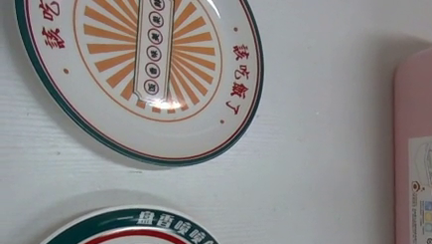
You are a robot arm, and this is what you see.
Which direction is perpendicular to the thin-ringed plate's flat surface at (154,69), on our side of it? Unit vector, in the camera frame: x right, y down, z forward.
x=0.49, y=-0.11, z=-0.86
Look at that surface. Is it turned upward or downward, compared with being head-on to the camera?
upward
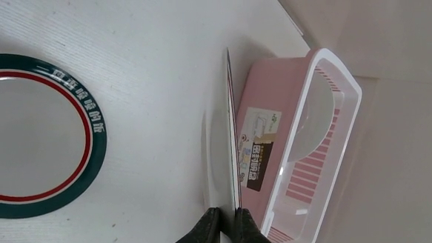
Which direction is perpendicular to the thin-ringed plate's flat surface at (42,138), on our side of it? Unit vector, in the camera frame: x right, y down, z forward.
x=0.72, y=0.17, z=-0.68
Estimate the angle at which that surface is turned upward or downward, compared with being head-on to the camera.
12 degrees downward
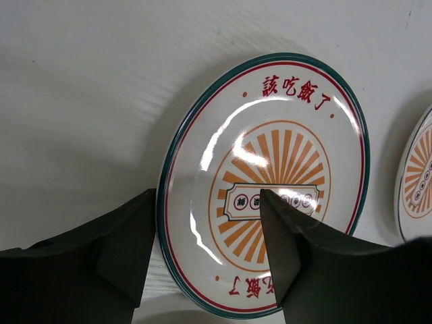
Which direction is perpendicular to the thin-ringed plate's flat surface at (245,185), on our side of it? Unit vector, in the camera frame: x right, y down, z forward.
x=0.47, y=0.17, z=-0.87
